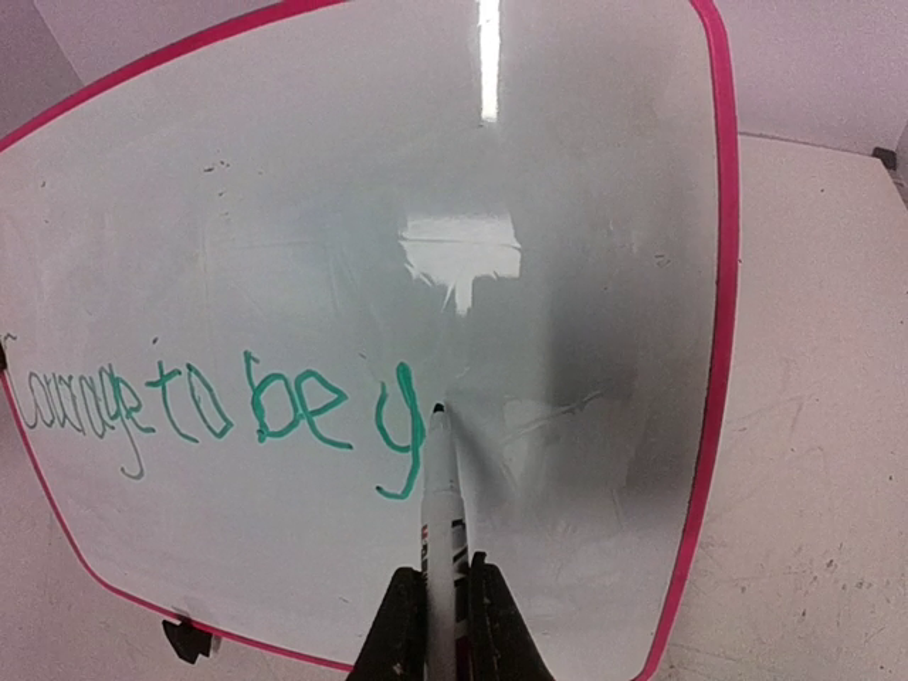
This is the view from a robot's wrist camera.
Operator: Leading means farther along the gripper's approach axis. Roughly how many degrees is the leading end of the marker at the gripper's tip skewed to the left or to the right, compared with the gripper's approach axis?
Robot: 1 degree left
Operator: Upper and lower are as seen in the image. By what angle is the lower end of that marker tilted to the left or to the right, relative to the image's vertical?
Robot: 2 degrees right
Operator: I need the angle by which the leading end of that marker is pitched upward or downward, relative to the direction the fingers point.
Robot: 5 degrees down
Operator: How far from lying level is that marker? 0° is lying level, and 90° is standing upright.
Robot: 33 degrees
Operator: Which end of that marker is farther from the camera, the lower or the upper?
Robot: upper
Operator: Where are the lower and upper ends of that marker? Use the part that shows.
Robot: (450, 680) and (439, 404)
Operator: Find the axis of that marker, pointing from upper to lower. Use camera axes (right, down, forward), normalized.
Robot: x=0.04, y=0.36, z=-0.93
